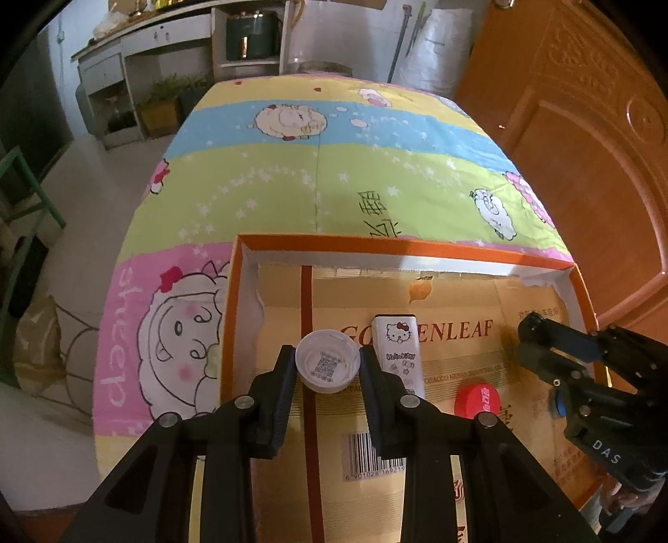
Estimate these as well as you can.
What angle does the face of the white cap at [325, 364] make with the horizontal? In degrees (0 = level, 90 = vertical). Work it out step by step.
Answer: Normal (right, down, forward): x=0.18, y=-0.33, z=-0.93
Up: x=0.13, y=-0.51, z=-0.85
Result: 12°.
